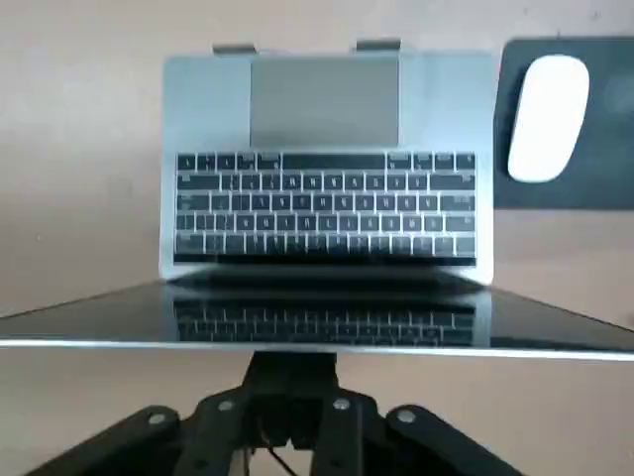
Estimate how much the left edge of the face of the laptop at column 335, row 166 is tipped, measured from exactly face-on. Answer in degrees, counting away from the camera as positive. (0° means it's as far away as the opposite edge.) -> 2
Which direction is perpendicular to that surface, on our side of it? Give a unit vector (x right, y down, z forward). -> x=-0.08, y=0.00, z=-1.00
